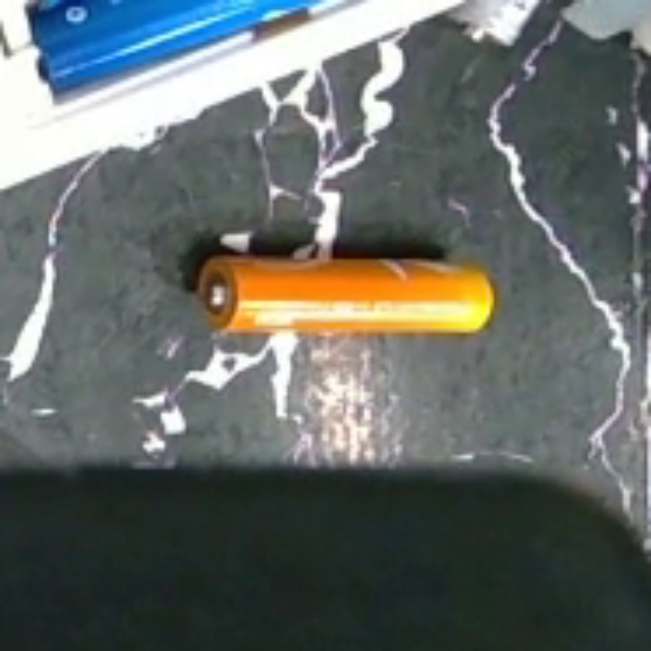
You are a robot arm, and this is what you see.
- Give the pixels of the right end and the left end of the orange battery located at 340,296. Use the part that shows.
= 492,299 and 197,294
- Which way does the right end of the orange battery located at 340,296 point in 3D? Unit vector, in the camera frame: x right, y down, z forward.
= (0.83, -0.02, 0.56)
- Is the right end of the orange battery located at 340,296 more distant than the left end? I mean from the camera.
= Yes.
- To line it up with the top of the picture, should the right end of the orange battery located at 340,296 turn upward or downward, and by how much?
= Turn it upward by 1 deg.
